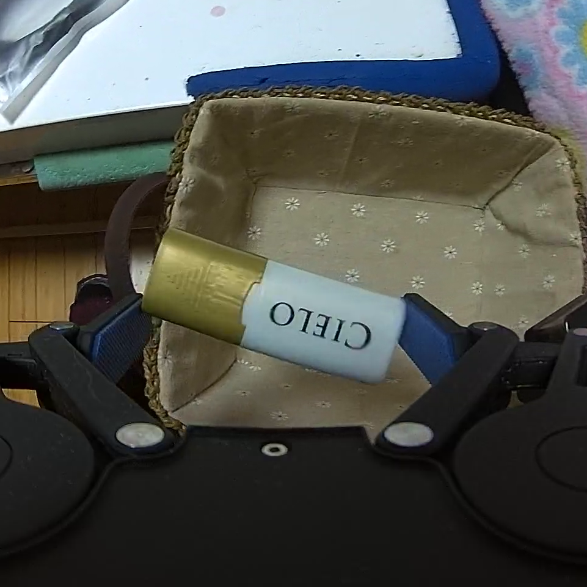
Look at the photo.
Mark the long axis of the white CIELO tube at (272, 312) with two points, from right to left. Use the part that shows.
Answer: (395, 350) and (151, 268)
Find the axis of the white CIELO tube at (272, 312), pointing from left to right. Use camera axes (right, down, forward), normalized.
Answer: x=0.95, y=0.32, z=0.03
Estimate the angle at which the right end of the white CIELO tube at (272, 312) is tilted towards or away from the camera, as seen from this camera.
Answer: 0 degrees
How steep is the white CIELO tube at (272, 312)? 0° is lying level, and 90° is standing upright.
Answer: 2 degrees
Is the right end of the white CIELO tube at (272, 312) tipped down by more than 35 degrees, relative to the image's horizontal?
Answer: no
